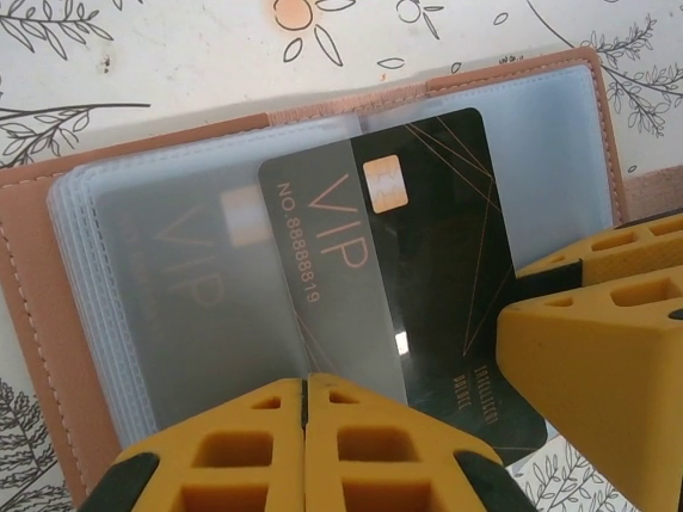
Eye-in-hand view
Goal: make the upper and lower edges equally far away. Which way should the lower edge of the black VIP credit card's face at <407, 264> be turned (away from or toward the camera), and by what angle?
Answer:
Turn it 7° toward the camera.
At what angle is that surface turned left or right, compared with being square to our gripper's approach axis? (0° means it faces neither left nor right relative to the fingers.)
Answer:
20° right.
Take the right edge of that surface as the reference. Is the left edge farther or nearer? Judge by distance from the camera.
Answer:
Nearer.
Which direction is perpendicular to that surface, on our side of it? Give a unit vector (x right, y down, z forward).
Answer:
[0.39, 0.09, -0.92]
